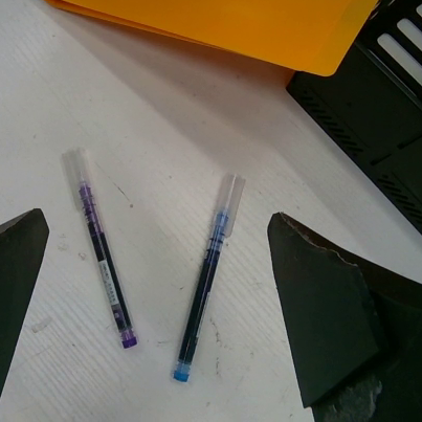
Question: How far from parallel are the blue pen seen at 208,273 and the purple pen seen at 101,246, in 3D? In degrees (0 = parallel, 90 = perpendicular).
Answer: 36 degrees

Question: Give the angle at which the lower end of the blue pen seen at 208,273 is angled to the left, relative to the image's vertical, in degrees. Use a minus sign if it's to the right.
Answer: 15

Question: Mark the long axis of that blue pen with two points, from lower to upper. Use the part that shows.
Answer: 178,380 and 235,174

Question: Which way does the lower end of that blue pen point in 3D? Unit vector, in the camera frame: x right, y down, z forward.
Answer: (-0.27, 0.93, -0.25)

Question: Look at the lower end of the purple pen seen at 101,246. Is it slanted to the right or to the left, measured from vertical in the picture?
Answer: right

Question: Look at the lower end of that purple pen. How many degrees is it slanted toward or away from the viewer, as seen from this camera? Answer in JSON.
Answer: {"direction": "toward", "degrees": 12}

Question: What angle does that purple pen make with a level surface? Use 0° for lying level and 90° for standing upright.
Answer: 3 degrees

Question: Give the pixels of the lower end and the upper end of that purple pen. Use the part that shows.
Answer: 130,347 and 73,150

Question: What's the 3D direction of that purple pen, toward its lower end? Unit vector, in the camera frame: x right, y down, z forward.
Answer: (0.35, 0.92, -0.19)

